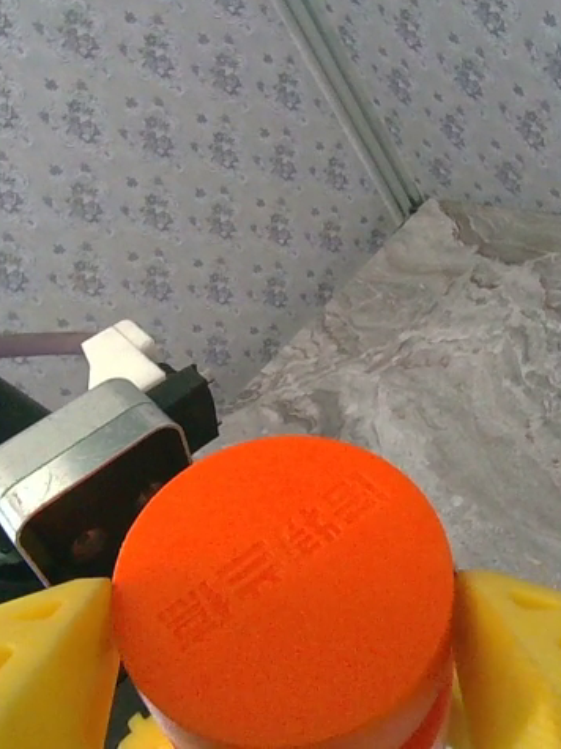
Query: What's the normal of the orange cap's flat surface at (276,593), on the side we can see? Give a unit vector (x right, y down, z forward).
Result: x=-0.13, y=-0.67, z=-0.73
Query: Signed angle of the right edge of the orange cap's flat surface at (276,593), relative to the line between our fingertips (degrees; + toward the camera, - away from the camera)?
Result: 7
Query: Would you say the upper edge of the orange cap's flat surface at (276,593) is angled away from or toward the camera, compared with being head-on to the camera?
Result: away
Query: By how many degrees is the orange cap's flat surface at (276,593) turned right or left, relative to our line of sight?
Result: 8 degrees left
